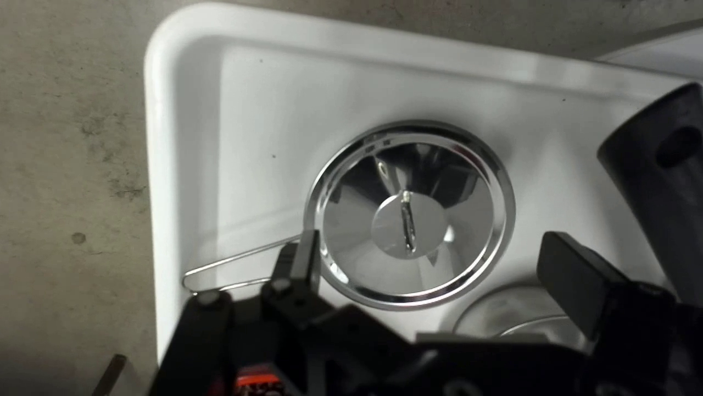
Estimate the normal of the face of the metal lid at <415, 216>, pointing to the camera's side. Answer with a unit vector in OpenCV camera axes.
x=0.00, y=0.36, z=-0.93

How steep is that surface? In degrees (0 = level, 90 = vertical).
3 deg

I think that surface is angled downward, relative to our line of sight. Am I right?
Yes

